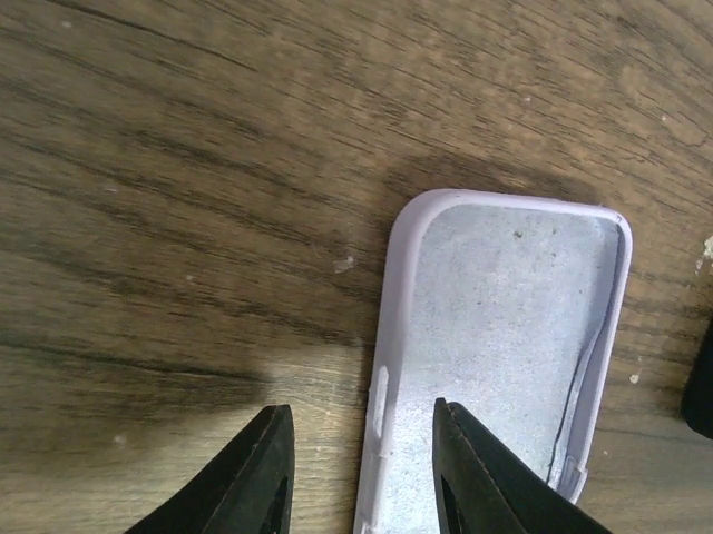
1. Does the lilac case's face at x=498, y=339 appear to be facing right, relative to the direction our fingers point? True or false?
True.
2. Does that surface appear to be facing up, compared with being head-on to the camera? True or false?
False.
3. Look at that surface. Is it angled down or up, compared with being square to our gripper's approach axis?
Up.
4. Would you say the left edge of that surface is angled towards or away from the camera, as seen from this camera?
Towards.
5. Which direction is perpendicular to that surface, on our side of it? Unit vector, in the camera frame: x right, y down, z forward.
[0.35, 0.20, -0.91]
